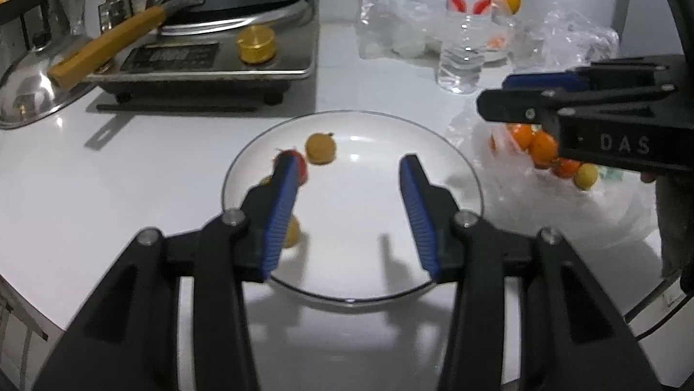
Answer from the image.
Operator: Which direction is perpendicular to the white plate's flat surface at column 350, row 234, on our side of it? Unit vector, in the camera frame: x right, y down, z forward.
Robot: (0.05, -0.69, -0.72)
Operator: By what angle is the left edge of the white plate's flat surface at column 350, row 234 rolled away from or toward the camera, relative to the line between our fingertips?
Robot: toward by 2°
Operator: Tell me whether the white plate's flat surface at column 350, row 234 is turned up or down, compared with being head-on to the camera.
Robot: up
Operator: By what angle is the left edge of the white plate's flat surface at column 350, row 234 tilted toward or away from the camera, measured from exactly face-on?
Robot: toward by 4°
